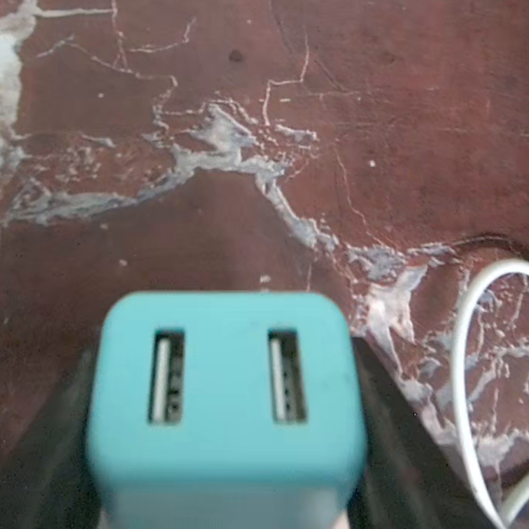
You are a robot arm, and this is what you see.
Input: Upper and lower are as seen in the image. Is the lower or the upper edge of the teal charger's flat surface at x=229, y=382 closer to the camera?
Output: the lower edge
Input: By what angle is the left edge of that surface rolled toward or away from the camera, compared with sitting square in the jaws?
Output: 2 deg toward the camera
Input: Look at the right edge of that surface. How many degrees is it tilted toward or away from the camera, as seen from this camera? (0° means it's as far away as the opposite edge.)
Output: 2 deg away from the camera
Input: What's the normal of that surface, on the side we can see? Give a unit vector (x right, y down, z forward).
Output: (0.09, -0.48, -0.87)
